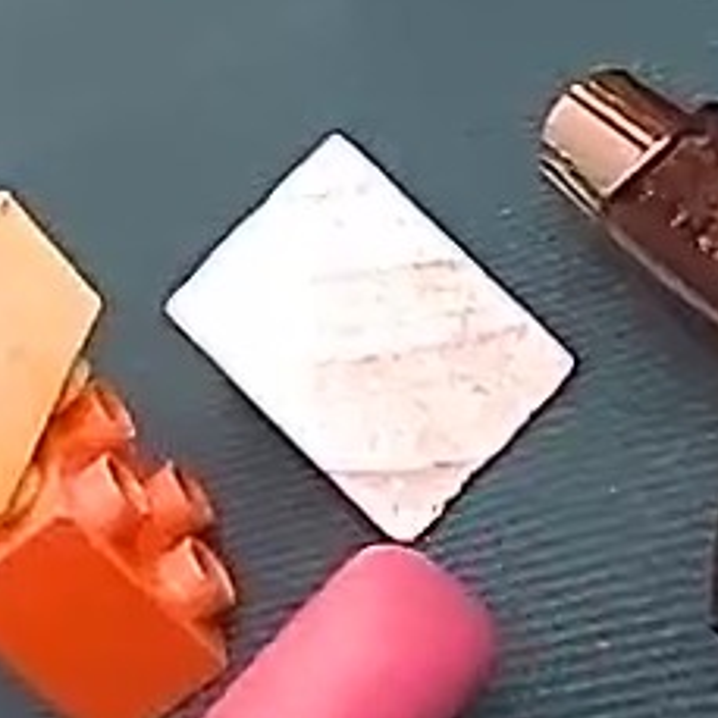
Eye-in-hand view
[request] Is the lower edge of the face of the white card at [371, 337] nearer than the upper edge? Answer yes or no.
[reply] yes
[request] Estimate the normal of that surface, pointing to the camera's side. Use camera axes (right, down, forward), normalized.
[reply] [-0.09, -0.18, -0.98]
